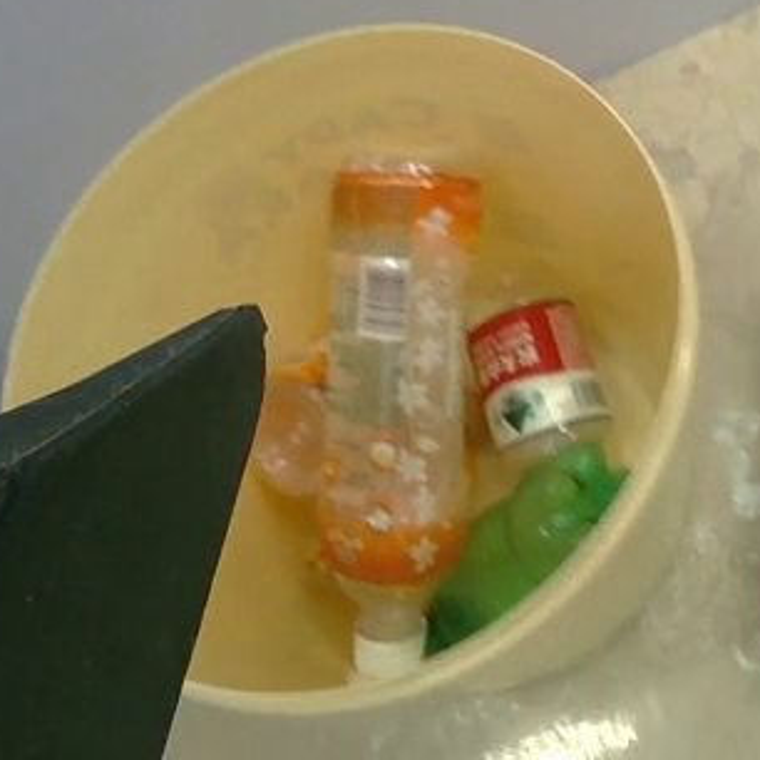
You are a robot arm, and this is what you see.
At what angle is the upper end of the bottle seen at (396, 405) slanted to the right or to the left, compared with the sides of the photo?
1° right
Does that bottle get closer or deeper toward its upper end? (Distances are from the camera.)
closer
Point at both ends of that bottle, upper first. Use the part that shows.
(403, 161) and (390, 677)
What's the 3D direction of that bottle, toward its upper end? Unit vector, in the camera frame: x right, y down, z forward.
x=0.01, y=-0.99, z=-0.17
